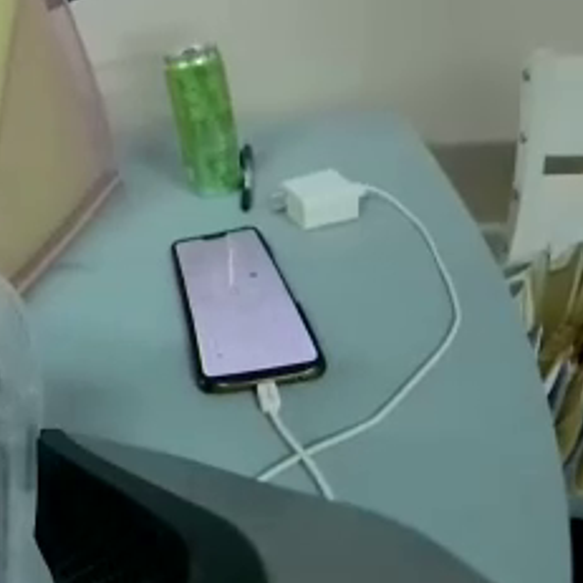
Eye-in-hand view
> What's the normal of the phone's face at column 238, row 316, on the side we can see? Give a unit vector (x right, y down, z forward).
(0.06, -0.75, -0.65)
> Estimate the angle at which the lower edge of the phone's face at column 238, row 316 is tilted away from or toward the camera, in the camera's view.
46° toward the camera
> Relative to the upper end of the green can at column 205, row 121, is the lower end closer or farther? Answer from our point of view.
farther
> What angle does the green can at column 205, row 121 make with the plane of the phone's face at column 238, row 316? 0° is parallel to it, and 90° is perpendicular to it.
88°
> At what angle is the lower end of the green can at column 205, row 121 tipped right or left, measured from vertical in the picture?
10° right
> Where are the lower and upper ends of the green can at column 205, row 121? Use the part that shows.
column 215, row 195 and column 190, row 46
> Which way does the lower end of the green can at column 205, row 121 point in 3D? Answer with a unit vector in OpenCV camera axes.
(-0.07, 0.73, 0.68)
